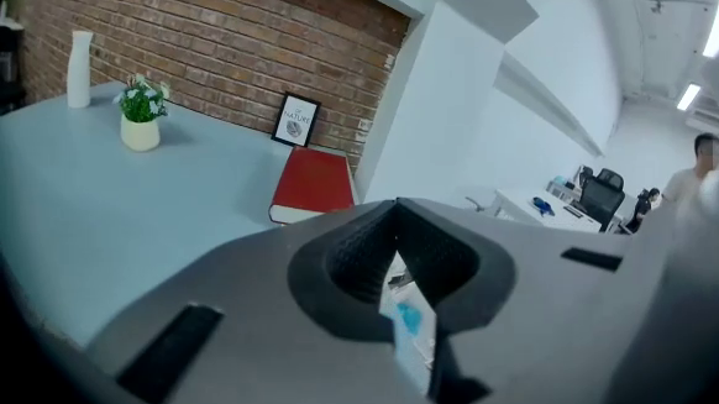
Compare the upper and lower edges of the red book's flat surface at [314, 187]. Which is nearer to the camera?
The lower edge.

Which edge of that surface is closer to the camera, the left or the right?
The left edge.

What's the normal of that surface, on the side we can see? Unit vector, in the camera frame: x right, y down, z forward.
x=0.28, y=-0.74, z=-0.61

